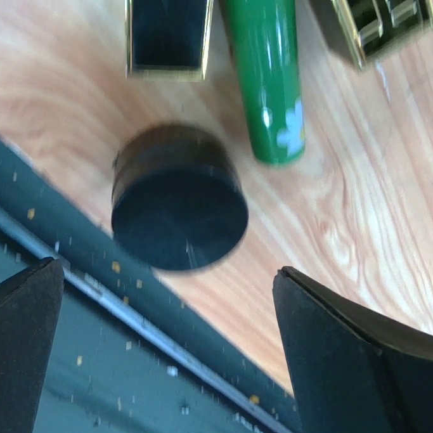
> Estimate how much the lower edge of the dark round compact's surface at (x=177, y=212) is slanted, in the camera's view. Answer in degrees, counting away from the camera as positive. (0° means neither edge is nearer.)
33
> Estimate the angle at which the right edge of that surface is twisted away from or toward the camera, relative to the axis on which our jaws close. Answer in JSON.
{"direction": "away", "degrees": 4}
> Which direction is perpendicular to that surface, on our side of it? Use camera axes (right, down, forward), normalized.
[0.16, 0.55, -0.82]
